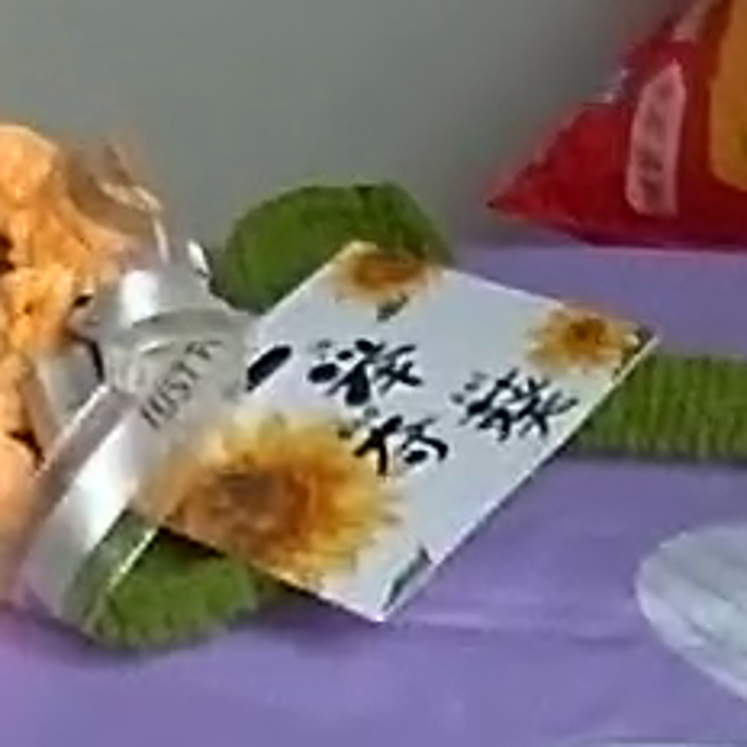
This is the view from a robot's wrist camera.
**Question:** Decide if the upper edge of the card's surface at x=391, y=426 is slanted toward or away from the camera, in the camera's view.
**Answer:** Away from the camera.

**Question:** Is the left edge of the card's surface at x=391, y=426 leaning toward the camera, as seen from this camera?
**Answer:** No.

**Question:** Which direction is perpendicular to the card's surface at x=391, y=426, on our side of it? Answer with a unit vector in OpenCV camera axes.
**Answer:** (-0.11, -0.79, -0.60)

